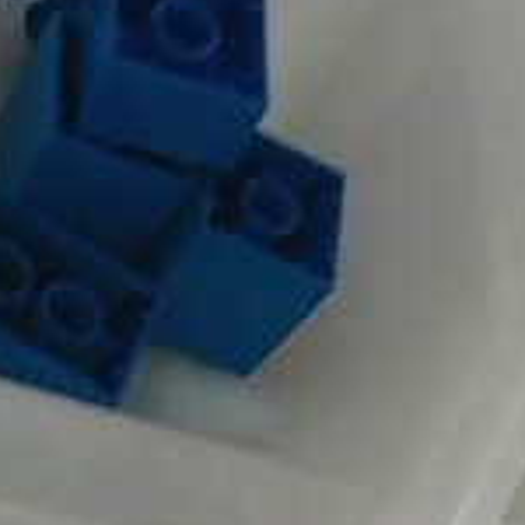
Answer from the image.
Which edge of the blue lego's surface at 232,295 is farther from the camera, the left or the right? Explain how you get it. Normal (right, down, forward): (-0.11, 0.73, -0.67)
Result: left
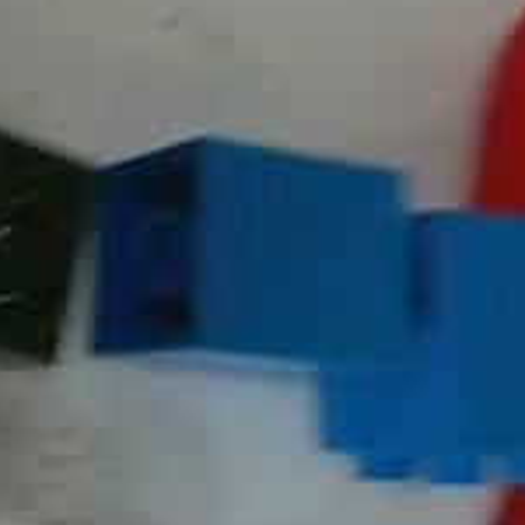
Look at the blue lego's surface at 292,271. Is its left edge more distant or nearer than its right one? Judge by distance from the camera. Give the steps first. Normal (right, down, forward): (0.61, -0.10, -0.78)
Result: nearer
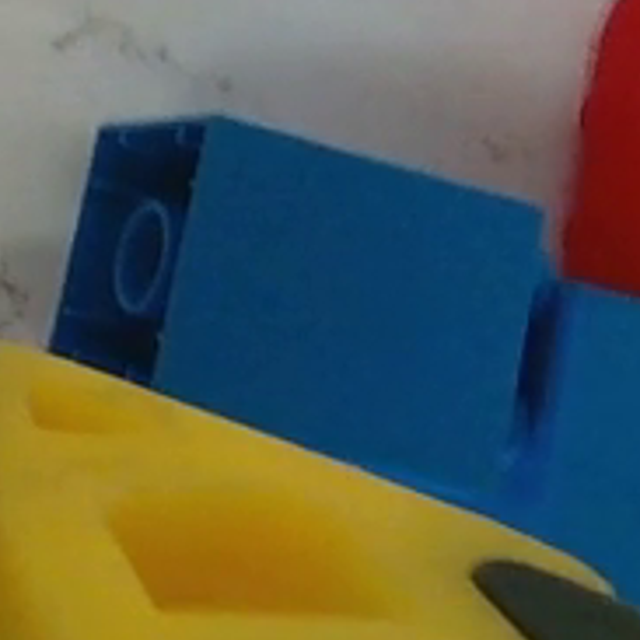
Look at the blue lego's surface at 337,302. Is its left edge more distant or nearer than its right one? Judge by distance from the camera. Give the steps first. Normal (right, down, forward): (0.50, 0.06, -0.87)
Result: nearer
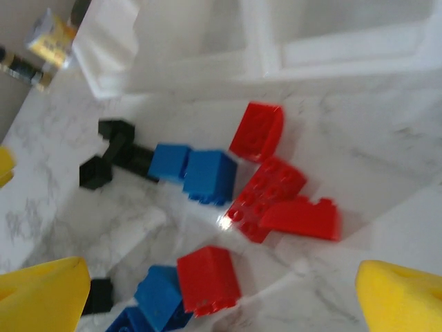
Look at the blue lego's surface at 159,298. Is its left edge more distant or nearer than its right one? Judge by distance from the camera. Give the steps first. Normal (right, down, forward): (-0.47, -0.33, -0.82)
Result: more distant
